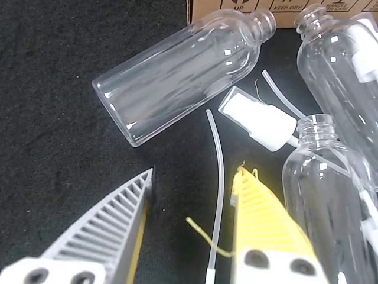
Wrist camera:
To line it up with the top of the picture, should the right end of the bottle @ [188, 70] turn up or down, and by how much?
turn it 30° down
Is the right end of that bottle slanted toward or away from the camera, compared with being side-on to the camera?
away from the camera
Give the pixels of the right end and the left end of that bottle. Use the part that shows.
[275, 21] and [110, 114]
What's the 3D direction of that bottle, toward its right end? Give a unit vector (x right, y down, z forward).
x=0.81, y=-0.52, z=0.25
